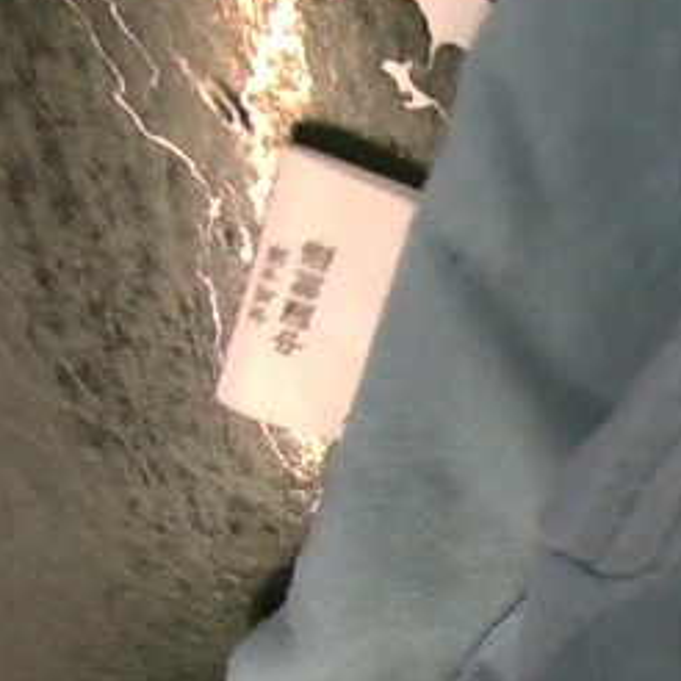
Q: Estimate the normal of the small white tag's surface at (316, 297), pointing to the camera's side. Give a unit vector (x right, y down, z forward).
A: x=-0.17, y=0.47, z=-0.86
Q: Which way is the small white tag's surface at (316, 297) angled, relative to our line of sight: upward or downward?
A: down
